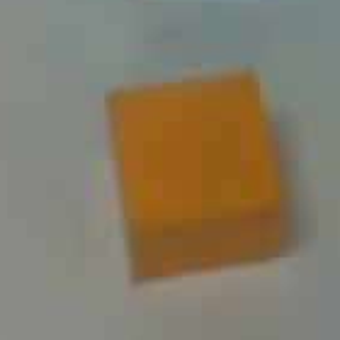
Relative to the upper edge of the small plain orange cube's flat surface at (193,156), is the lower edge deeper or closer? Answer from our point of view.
Closer.

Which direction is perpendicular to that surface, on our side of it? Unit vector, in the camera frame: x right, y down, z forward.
(0.01, -0.42, -0.91)

